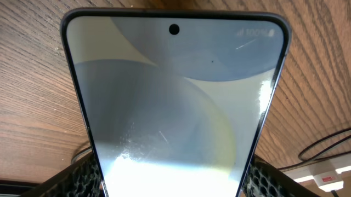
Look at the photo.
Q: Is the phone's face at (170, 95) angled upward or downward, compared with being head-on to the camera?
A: Down
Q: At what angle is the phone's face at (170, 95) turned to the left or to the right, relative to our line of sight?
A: 3° left
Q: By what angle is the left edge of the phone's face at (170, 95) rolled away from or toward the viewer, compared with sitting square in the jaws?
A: 1° away
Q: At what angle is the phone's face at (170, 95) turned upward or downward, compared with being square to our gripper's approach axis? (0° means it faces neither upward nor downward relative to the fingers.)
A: 3° down
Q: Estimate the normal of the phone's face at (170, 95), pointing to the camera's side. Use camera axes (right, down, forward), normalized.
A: [-0.03, 0.48, -0.88]
